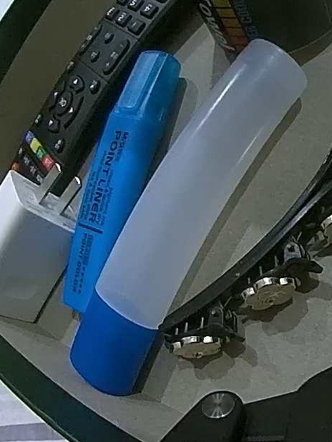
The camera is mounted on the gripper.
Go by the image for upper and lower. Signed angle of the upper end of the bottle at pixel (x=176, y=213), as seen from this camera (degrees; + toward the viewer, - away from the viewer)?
3

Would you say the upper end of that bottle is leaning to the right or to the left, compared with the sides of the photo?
Right.

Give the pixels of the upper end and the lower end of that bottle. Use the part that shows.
(x=282, y=50) and (x=101, y=391)

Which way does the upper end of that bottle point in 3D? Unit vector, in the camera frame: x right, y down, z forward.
[0.51, -0.86, -0.07]

